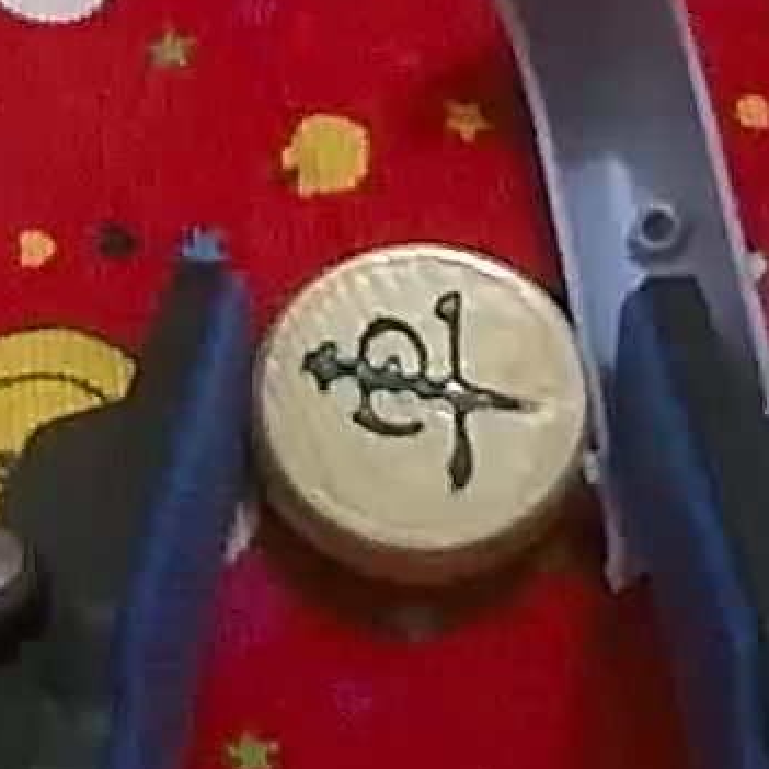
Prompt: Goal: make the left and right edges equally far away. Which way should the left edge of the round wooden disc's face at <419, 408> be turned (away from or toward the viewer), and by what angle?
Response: Turn it away from the viewer by 3 degrees

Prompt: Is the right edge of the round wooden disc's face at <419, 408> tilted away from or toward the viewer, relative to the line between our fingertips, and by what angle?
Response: Away by 2 degrees

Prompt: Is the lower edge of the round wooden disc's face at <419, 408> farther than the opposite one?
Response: No

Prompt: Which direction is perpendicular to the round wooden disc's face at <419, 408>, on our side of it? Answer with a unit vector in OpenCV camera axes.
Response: x=0.03, y=-0.22, z=-0.98

